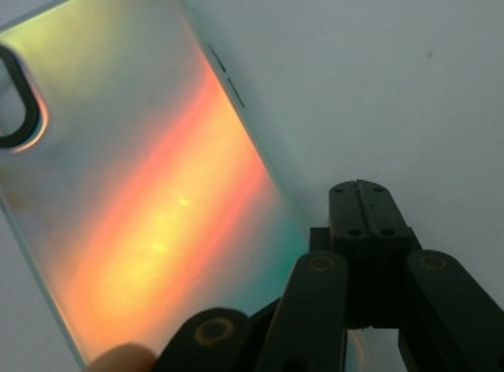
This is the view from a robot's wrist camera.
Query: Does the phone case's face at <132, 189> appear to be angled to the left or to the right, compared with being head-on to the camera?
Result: To the left.
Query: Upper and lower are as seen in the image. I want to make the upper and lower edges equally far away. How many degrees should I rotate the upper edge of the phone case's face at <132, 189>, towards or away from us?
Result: Turn it 5 degrees towards us.
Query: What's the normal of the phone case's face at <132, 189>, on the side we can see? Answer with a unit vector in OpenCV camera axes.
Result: x=-0.17, y=-0.08, z=-0.98
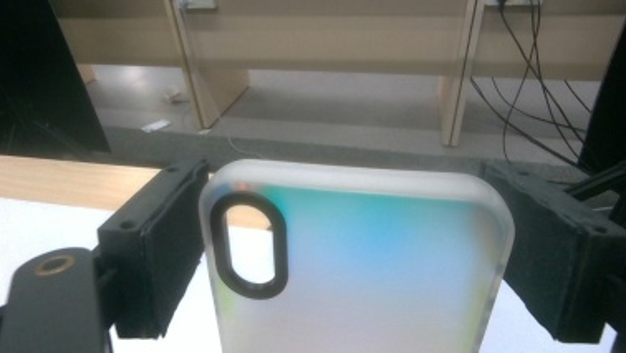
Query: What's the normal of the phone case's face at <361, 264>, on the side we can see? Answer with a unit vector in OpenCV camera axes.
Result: x=-0.10, y=0.42, z=-0.90
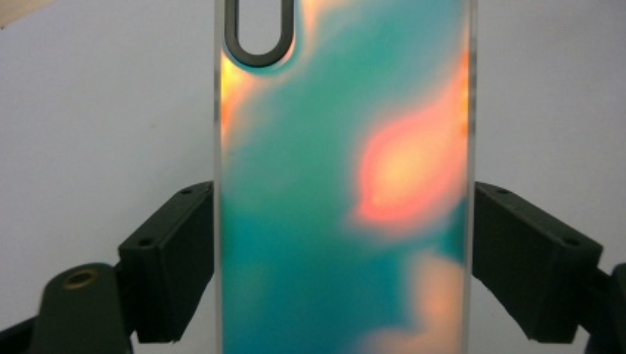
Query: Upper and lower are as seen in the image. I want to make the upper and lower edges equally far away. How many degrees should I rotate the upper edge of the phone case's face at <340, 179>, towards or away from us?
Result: Turn it 3 degrees away from us.
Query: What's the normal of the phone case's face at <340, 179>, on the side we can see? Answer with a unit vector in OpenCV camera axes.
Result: x=-0.01, y=0.04, z=-1.00
